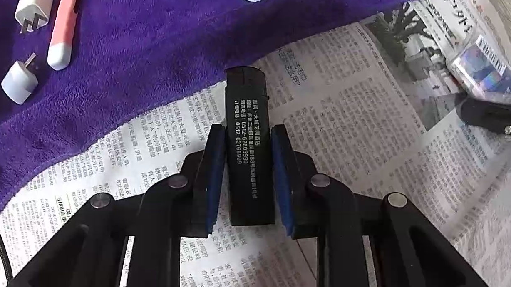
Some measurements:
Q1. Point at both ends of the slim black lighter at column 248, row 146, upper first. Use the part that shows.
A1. column 245, row 66 and column 250, row 226

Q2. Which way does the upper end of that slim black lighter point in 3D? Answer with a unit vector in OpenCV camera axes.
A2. (-0.04, -0.98, 0.18)

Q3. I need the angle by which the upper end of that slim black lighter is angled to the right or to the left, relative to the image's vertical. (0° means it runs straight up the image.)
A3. 2 degrees left

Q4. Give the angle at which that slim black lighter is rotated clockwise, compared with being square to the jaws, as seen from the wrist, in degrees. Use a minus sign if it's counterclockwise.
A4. -2

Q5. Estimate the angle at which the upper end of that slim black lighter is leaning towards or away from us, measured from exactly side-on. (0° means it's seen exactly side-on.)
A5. 11 degrees away

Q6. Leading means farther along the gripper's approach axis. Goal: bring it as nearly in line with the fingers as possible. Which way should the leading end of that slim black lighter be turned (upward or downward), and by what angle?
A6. Turn it 47 degrees down

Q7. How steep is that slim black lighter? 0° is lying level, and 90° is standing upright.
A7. 1 degree

